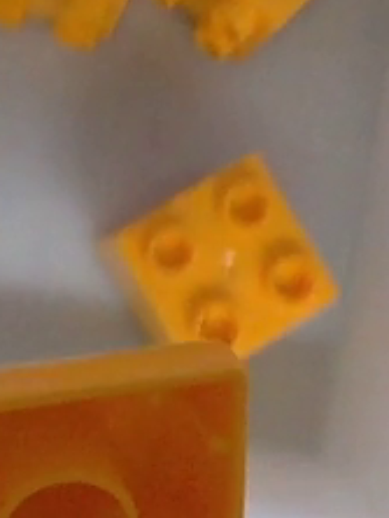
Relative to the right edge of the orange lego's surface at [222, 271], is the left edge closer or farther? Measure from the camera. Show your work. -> Normal (right, down, forward): x=0.14, y=-0.01, z=-0.99
Result: Closer.
